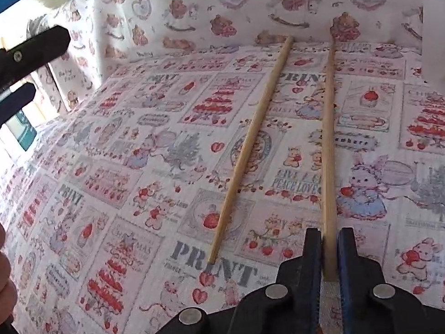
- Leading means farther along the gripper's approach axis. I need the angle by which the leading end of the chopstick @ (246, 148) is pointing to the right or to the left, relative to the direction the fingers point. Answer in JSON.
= {"direction": "right", "degrees": 6}
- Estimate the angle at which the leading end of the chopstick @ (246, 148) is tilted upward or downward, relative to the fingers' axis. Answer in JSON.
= {"direction": "up", "degrees": 37}
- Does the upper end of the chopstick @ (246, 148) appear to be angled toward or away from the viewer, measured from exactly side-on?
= away
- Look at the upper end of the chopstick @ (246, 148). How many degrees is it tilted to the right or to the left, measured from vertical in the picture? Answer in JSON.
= {"direction": "right", "degrees": 19}
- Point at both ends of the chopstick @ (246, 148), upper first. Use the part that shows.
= (292, 36) and (211, 264)
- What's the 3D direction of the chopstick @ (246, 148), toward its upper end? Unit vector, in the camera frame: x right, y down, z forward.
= x=0.31, y=-0.79, z=0.54
